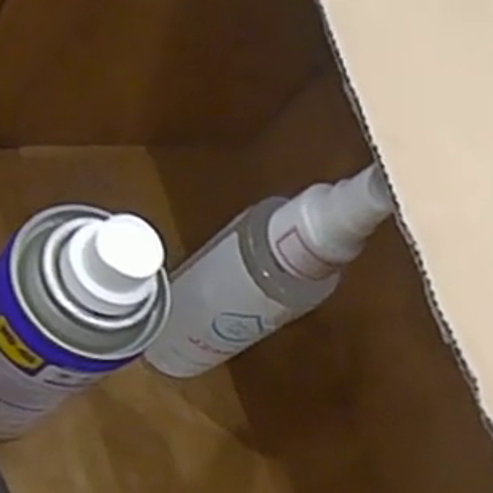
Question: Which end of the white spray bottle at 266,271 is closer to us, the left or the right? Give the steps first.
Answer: Ends: right 384,175; left 151,366
Axis, left to right (right, down, forward): [0.58, -0.50, -0.64]
Result: the right end

